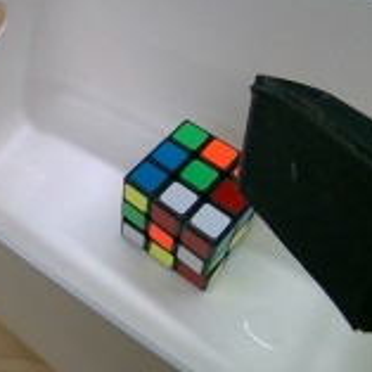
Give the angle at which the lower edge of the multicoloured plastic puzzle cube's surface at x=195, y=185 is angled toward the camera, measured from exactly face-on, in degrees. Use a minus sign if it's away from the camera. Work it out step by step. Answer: Normal (right, down, forward): x=0.13, y=-0.55, z=-0.83
Result: 33
